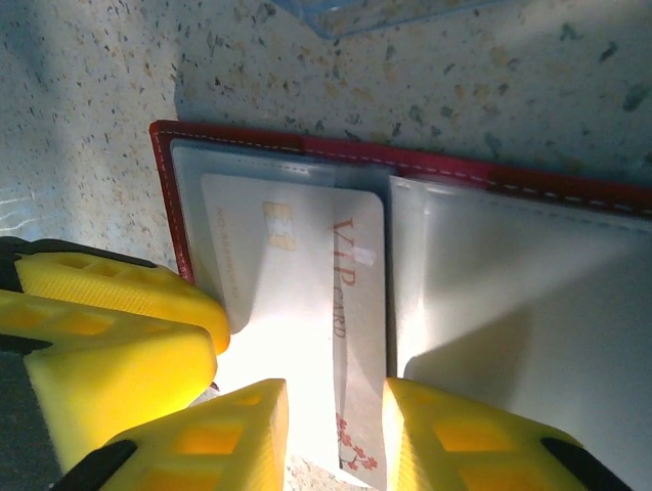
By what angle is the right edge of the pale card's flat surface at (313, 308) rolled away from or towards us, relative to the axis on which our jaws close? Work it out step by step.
Normal (right, down, forward): (-0.60, 0.35, -0.72)
Line between the fingertips: (1.00, -0.01, -0.02)
Result: 36 degrees towards
